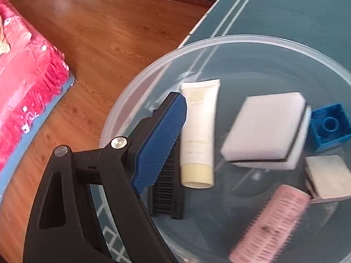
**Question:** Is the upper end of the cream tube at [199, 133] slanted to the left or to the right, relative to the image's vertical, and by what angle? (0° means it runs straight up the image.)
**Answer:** Right by 3 degrees

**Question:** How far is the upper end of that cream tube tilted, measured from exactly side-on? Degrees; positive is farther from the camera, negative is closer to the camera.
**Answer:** 29

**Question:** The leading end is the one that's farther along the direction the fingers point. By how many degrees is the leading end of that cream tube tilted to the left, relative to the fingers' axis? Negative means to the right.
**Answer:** 7

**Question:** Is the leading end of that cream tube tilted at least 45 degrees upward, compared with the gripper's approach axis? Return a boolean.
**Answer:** False

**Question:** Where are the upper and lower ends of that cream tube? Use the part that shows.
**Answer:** [203, 77] and [197, 188]

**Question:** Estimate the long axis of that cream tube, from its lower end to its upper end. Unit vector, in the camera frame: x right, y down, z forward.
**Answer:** x=0.14, y=-0.88, z=0.45

